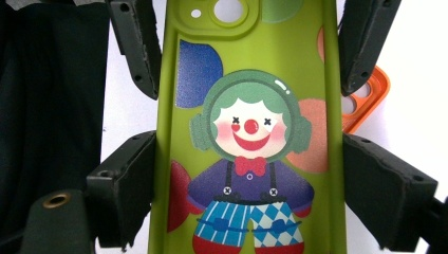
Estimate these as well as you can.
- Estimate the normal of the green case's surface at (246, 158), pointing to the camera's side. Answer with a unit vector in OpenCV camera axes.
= (0.01, -0.19, -0.98)
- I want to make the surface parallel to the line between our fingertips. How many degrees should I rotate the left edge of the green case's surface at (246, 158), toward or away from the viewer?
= 0°
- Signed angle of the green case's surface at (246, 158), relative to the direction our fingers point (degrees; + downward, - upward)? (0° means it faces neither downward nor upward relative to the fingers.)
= -29
